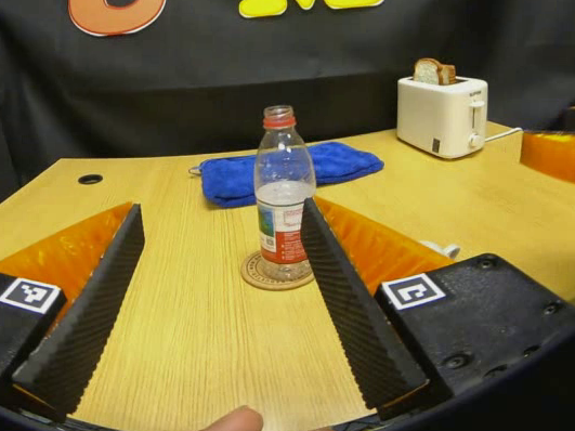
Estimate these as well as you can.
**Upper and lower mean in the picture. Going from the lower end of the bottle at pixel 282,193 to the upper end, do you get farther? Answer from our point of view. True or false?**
false

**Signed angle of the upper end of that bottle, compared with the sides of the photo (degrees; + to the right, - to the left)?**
0

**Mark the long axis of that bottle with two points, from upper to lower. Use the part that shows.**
280,105 and 280,281

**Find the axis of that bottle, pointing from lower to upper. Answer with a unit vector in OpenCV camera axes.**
[0.00, -0.89, -0.45]

